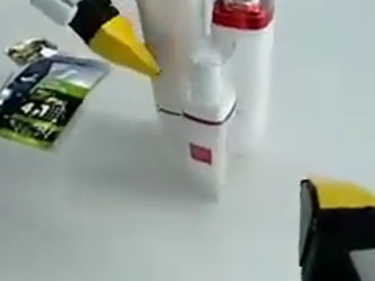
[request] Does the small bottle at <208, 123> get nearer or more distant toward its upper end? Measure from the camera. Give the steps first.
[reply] Ends: upper <206, 47>; lower <206, 199>
Axis, lower to upper (right, down, forward): (-0.04, -0.77, -0.64)
Result: Nearer
